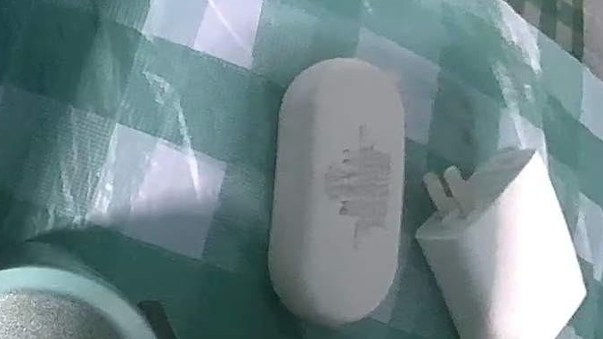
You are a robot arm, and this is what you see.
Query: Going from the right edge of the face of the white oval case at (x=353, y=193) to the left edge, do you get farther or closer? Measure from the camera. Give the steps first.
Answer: Normal (right, down, forward): [0.38, -0.10, -0.92]
Result: closer
